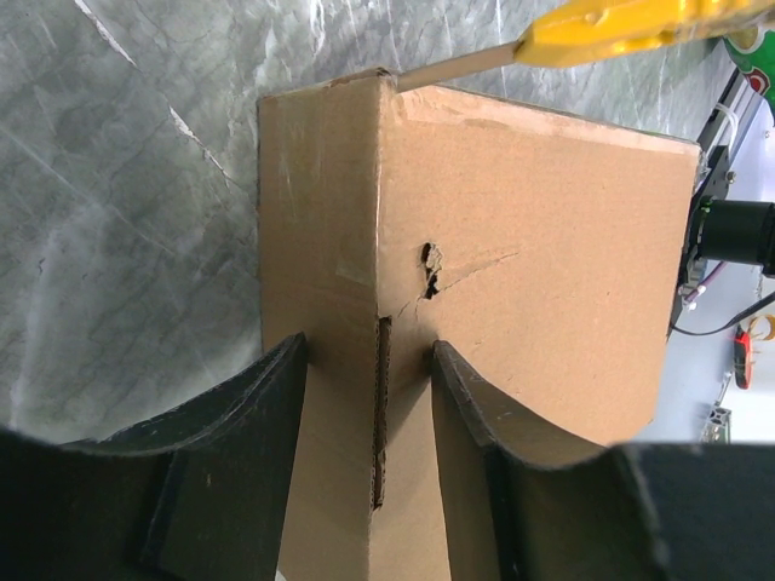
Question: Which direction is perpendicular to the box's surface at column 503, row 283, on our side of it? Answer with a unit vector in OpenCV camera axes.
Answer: (0.68, 0.19, -0.71)

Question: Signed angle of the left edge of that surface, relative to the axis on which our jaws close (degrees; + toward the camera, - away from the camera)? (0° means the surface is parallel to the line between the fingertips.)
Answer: 43

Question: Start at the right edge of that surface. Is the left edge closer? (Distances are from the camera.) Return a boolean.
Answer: true

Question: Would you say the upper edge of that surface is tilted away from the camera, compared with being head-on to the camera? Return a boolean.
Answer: false

